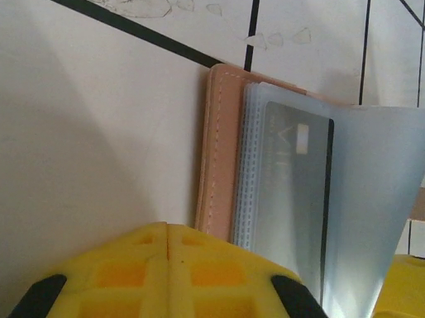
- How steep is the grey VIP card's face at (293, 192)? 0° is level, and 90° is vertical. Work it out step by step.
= Normal (right, down, forward): x=0.75, y=0.11, z=-0.65
Up: x=0.72, y=0.09, z=-0.69
Result: 3°.
